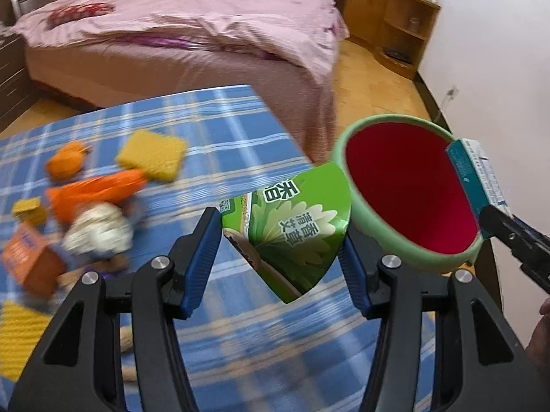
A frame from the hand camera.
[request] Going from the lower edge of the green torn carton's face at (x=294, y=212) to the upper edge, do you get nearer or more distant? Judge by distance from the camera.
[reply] more distant
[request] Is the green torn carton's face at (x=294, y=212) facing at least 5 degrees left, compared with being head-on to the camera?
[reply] yes
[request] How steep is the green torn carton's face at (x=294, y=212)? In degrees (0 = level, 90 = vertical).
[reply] 22 degrees
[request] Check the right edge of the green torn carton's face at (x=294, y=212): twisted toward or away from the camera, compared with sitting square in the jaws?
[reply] toward
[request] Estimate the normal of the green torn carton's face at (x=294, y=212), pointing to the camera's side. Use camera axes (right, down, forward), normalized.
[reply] (-0.27, -0.52, -0.81)
